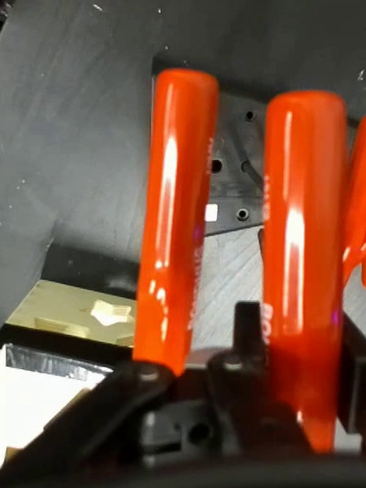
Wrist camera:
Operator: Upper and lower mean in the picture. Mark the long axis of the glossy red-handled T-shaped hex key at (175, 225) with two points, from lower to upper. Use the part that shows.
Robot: (158, 373) and (192, 70)
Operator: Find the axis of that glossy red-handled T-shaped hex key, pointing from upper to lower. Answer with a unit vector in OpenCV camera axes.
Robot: x=-0.12, y=0.99, z=0.10
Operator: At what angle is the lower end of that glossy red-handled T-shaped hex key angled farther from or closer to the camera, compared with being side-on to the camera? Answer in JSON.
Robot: {"direction": "farther", "degrees": 5}
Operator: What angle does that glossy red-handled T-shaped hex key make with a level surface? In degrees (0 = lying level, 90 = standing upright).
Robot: 8 degrees
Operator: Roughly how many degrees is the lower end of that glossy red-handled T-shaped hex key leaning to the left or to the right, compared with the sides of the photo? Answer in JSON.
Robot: {"direction": "left", "degrees": 7}
